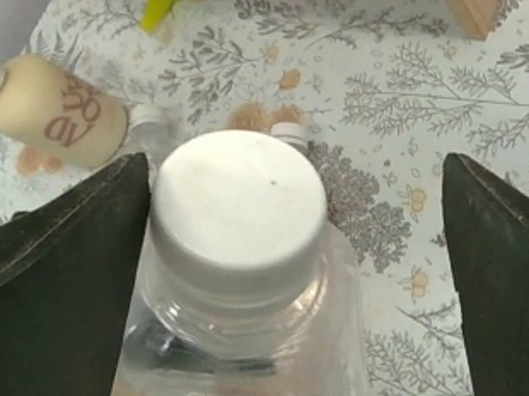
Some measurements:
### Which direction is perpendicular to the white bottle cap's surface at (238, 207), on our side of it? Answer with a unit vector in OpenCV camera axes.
(0.08, -0.54, -0.84)

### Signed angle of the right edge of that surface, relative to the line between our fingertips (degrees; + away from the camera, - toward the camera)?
7

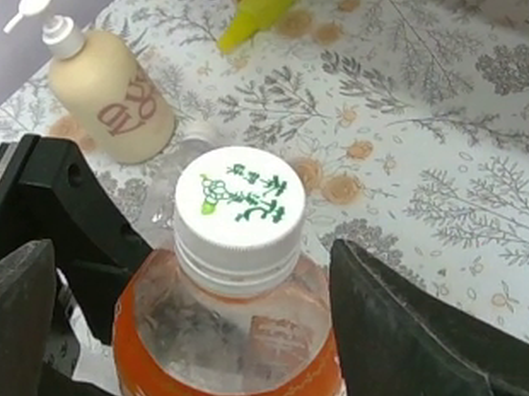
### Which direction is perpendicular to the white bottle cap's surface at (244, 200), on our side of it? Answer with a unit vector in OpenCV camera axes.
(-0.02, -0.58, -0.82)

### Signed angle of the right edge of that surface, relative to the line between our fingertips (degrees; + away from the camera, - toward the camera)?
-6

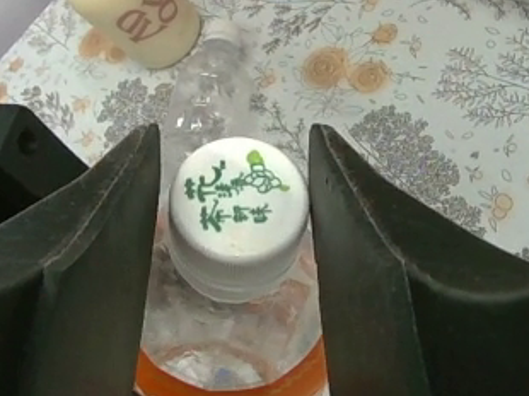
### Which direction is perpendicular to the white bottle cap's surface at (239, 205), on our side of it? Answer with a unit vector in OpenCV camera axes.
(0.08, -0.42, -0.90)

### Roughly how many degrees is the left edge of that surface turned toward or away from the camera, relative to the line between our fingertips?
Toward the camera by 3°

